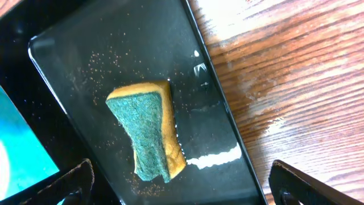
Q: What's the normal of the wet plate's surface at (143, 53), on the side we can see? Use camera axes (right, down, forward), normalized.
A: (-0.21, 0.34, -0.92)
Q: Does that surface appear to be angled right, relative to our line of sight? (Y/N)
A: N
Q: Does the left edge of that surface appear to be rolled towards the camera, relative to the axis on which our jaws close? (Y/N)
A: N
